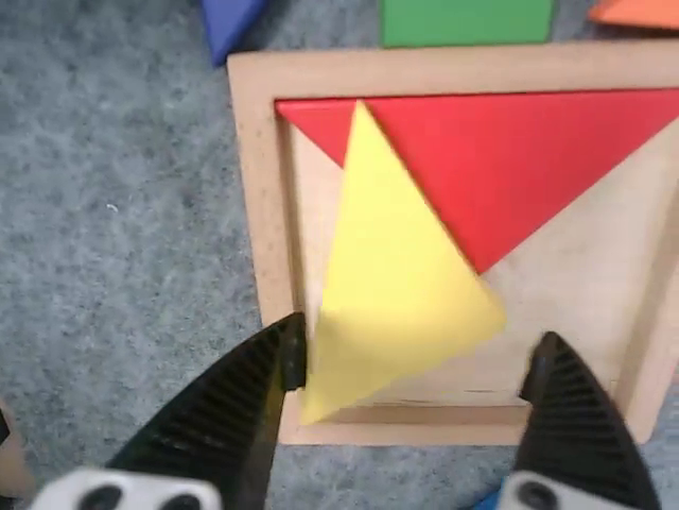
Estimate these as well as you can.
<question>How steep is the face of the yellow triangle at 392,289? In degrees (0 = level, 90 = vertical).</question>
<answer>4°.</answer>
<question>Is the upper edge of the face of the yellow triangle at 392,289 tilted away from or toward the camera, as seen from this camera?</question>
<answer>Toward the camera.</answer>
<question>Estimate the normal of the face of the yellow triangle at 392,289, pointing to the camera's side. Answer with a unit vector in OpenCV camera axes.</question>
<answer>(-0.11, 0.44, -0.89)</answer>
